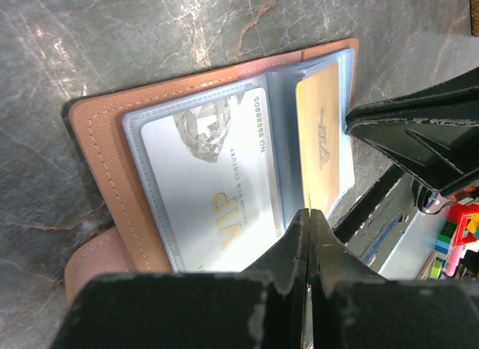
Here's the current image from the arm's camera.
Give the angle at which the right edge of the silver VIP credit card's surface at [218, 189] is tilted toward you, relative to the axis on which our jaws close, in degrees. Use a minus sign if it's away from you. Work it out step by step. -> Normal (right, down, forward): x=0.67, y=0.25, z=-0.70
Line between the fingertips: x=0.97, y=0.00, z=-0.22
Result: -54
